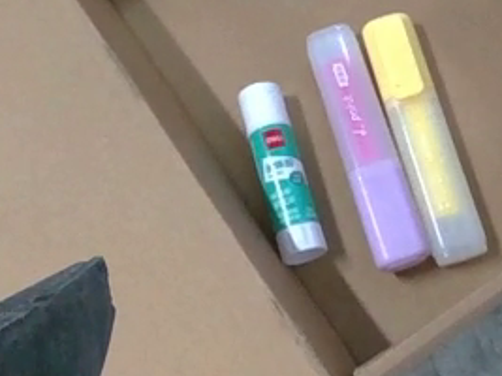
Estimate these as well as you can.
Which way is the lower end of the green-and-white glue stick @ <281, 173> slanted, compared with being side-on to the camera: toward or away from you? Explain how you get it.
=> Ends: lower <308, 263>; upper <255, 82>
Axis, upper to lower (right, down, forward): (0.25, 0.90, -0.36)
Result: toward
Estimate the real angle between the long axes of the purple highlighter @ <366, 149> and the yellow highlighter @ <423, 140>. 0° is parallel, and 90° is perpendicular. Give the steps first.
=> Ends: lower <407, 268>; upper <325, 28>
Axis, upper to lower (right, down, forward): (0.25, 0.89, -0.39)
Other ends: upper <382, 17>; lower <464, 261>
Other axis, lower to upper: (-0.24, -0.91, 0.34)
Result: 4 degrees
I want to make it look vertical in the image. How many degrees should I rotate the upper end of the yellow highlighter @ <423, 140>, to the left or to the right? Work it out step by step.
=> Ends: upper <382, 17>; lower <464, 261>
Result: turn it right by 19 degrees
